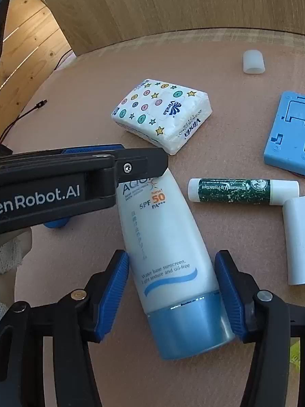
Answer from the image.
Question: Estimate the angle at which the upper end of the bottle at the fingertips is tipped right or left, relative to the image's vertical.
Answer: 18° left

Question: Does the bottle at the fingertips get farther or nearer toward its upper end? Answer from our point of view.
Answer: farther

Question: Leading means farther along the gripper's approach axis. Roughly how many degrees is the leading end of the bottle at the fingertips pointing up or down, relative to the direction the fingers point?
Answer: 38° up

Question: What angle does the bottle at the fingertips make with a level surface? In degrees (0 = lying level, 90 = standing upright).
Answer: 8°

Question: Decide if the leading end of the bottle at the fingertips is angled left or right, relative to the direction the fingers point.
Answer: left

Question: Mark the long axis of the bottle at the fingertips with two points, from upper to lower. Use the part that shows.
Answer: (141,177) and (199,353)

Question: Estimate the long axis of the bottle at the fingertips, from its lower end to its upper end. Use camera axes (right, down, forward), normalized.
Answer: x=-0.24, y=-0.77, z=0.59

